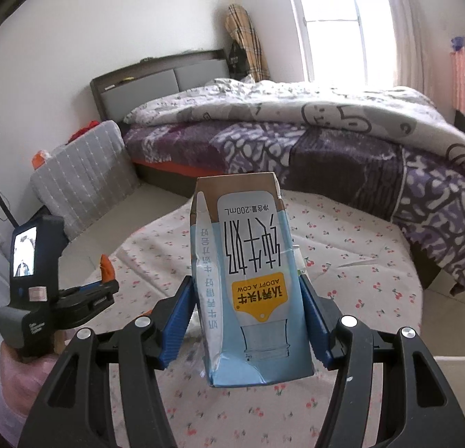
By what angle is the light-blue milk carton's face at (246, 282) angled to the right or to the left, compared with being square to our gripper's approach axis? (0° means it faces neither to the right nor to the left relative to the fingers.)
Left by 1°
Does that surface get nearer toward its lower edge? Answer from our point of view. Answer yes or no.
Yes
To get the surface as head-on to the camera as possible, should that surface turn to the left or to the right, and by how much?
Turn it right by 1°
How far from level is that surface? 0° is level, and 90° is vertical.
24°
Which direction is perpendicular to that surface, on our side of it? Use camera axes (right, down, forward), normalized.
[-0.07, -0.41, -0.91]
